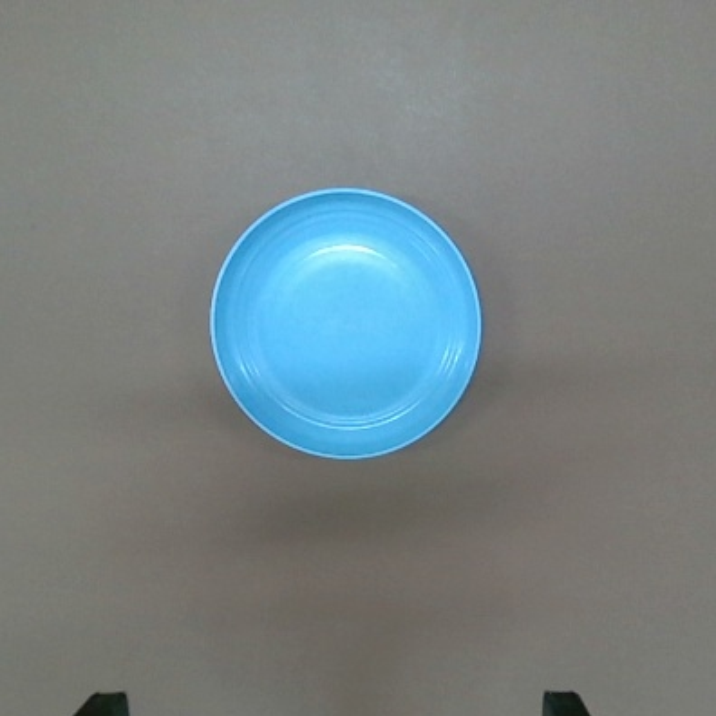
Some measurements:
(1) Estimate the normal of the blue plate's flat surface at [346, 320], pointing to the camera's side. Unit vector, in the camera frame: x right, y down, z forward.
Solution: [-0.03, 0.18, -0.98]
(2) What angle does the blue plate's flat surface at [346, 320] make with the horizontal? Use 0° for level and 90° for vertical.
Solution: 0 degrees
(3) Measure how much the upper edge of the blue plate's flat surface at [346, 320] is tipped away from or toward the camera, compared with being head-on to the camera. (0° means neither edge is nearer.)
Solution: toward by 7 degrees
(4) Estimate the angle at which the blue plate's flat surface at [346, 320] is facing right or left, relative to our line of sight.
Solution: left by 2 degrees
